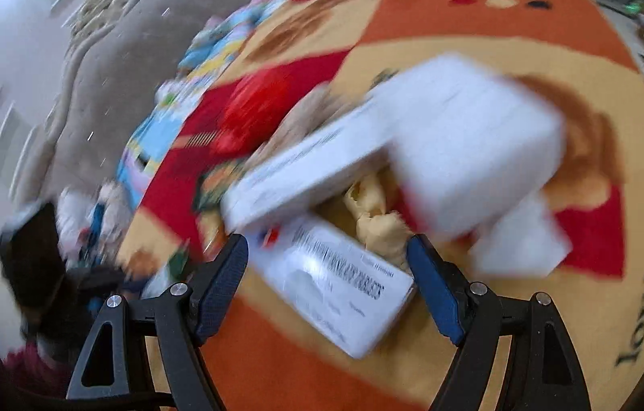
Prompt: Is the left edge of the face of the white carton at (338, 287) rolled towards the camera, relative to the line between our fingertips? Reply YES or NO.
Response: NO

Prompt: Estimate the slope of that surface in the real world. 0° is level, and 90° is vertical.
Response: 1 deg

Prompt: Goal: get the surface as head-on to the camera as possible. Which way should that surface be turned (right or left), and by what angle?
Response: turn it 25 deg right

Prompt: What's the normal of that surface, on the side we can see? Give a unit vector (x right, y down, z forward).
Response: x=-0.48, y=-0.40, z=-0.78

